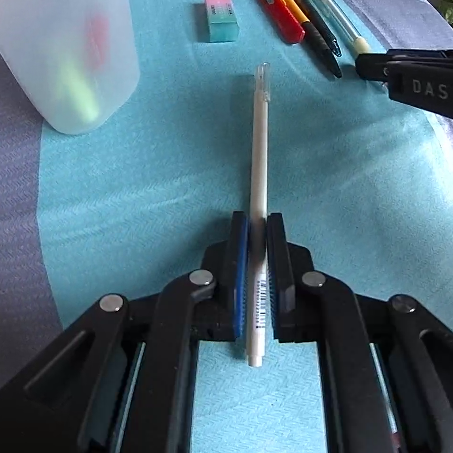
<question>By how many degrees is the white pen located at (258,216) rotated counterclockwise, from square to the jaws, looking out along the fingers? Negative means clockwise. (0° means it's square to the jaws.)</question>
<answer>-2</answer>
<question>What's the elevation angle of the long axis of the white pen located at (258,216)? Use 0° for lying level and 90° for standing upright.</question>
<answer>1°</answer>
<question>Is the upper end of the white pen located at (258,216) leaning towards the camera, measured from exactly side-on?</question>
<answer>no</answer>
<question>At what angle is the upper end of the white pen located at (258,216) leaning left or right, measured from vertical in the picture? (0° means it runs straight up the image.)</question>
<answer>right by 1°</answer>
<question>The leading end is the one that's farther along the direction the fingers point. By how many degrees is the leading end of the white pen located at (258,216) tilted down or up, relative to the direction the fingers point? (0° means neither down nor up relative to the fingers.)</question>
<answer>up by 47°</answer>
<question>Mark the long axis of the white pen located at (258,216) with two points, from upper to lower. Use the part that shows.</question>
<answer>(261,63) and (254,367)</answer>
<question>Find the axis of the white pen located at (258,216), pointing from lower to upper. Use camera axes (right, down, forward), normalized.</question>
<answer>(0.06, -0.97, 0.22)</answer>
